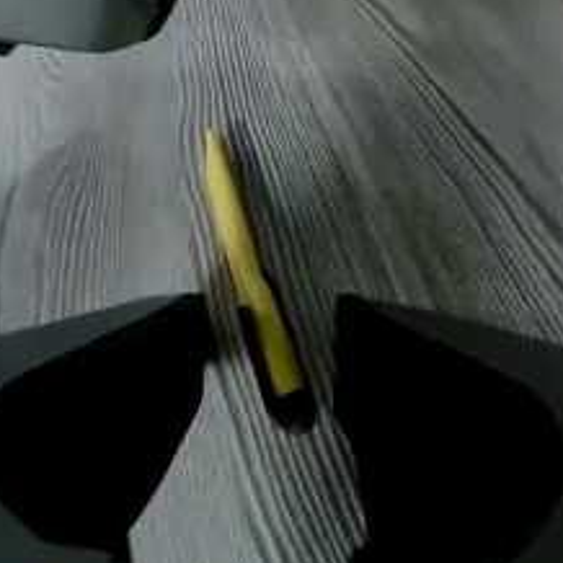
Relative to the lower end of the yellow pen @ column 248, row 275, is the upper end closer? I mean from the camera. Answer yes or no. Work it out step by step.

Ends: upper column 205, row 131; lower column 299, row 430
Axis, lower to upper (right, down, forward): (-0.32, -0.89, 0.32)
Result: no

